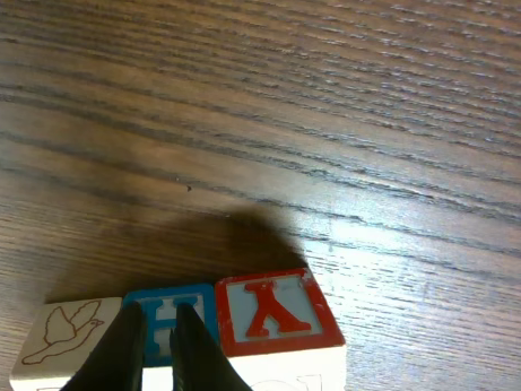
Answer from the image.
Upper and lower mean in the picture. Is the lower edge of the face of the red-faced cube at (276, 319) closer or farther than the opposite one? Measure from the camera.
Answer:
Closer
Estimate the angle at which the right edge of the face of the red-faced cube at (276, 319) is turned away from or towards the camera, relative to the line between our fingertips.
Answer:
9 deg towards the camera
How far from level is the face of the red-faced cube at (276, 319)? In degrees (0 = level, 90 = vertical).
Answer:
88 deg
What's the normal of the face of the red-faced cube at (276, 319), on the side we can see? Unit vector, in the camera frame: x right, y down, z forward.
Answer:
(-0.02, -0.85, -0.53)
